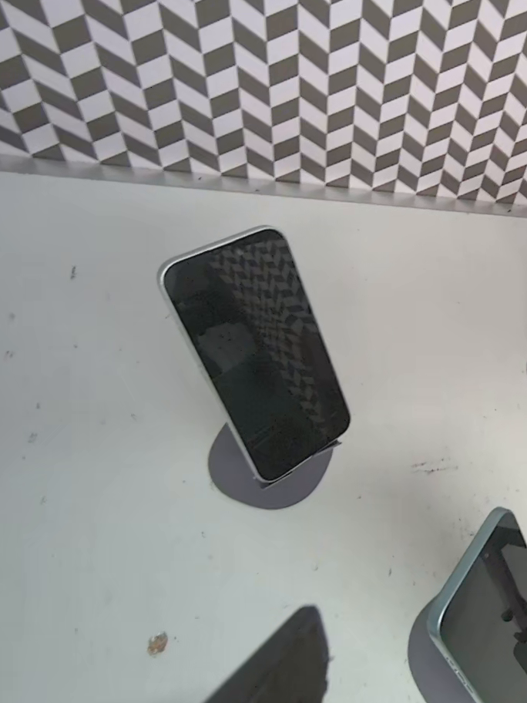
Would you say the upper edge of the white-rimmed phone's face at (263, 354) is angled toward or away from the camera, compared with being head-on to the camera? Toward
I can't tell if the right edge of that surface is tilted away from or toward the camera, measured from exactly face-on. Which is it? Away
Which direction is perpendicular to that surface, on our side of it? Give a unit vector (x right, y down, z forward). [0.40, 0.26, -0.88]
